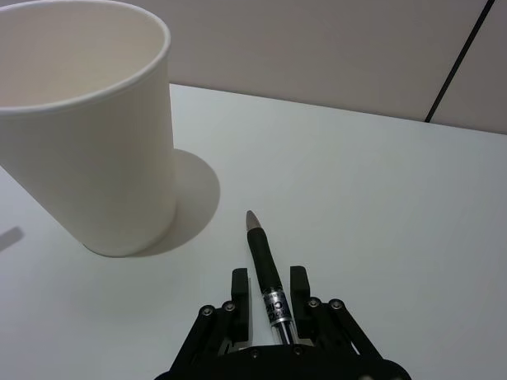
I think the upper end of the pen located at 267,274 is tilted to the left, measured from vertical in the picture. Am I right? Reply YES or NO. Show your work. Ends: upper 249,211; lower 287,345
Result: YES
